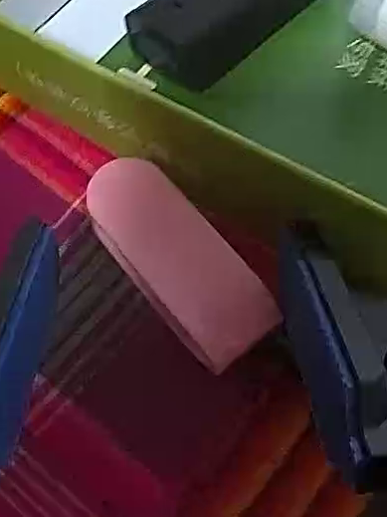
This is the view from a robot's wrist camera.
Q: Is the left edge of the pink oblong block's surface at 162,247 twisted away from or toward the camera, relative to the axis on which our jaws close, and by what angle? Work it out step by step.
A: Normal (right, down, forward): x=-0.01, y=-0.27, z=-0.96
Line between the fingertips: x=1.00, y=-0.01, z=0.05
Result: away by 4 degrees
